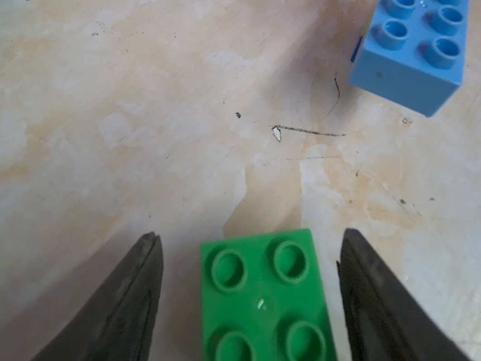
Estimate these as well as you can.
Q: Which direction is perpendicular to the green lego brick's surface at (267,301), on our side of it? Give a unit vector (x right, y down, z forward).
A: [0.01, -0.33, -0.95]
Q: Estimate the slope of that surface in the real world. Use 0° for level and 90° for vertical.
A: 1 degree
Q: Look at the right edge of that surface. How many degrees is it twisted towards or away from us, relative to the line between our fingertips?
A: away from us by 2 degrees
